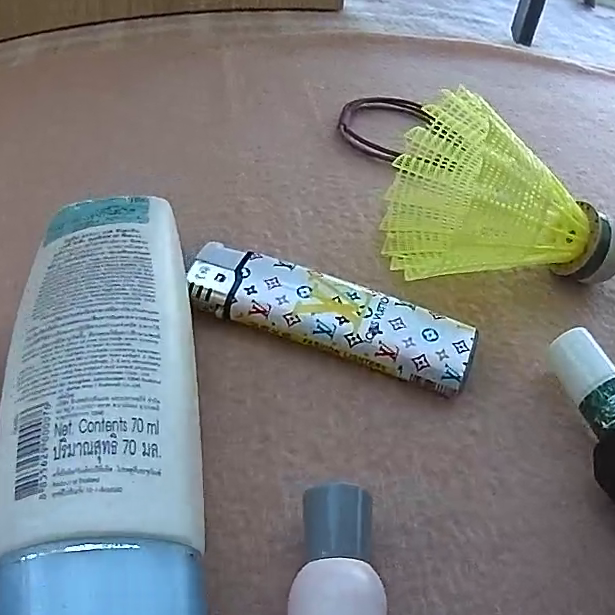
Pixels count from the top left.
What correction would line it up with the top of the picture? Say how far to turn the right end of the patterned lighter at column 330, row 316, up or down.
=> turn it up by 19°
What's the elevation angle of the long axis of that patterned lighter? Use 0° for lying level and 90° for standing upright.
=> 0°
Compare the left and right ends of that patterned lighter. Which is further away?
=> the left end
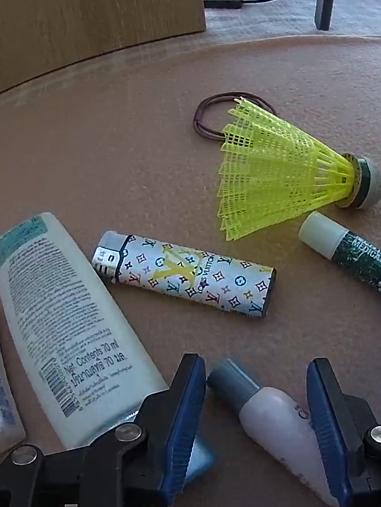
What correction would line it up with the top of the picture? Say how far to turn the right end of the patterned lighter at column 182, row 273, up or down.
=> turn it up by 14°
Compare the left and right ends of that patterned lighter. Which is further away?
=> the left end
